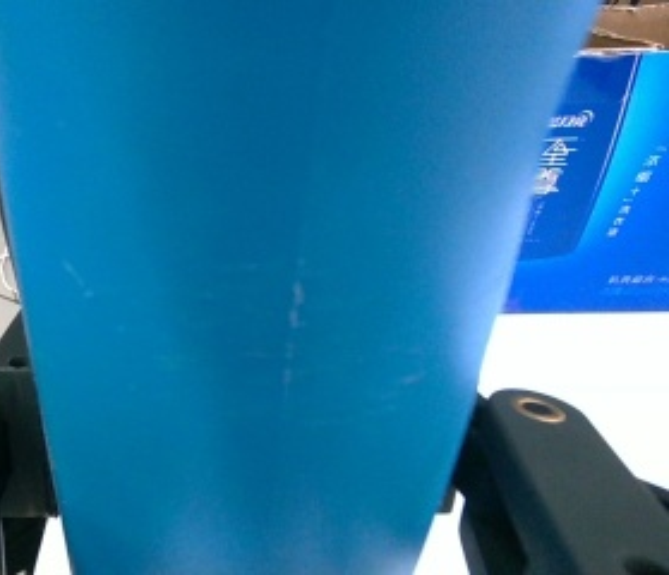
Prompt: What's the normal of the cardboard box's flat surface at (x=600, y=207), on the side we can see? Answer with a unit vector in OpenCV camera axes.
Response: (0.18, 0.62, -0.77)

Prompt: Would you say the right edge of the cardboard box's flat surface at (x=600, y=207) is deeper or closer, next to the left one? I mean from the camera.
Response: Deeper.

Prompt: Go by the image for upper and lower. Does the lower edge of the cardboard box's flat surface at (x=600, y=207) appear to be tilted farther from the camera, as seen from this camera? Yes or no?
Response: Yes.

